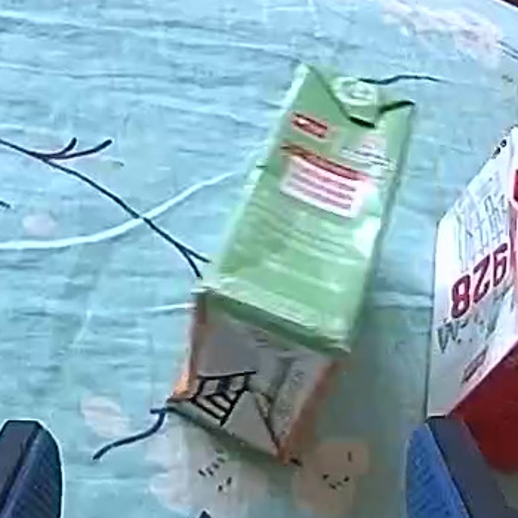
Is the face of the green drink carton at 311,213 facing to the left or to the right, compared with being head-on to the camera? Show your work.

Normal (right, down, forward): [0.26, -0.60, -0.76]
Result: Right

